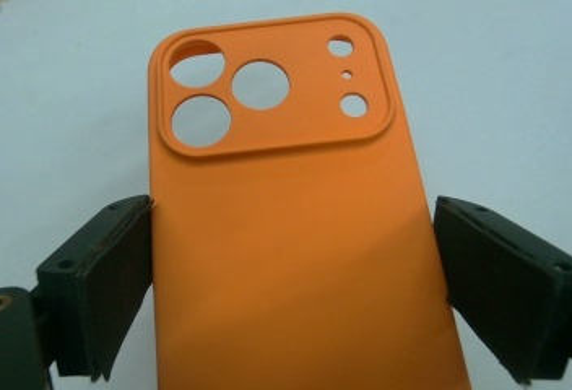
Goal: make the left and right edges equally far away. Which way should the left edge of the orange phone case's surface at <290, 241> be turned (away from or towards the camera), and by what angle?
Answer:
turn it away from the camera by 4°
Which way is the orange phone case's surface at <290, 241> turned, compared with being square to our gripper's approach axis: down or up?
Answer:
up
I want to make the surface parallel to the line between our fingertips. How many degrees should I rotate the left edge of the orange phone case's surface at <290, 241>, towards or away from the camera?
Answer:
turn it towards the camera by 2°
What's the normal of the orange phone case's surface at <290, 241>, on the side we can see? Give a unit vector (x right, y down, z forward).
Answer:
[0.06, -0.21, -0.98]
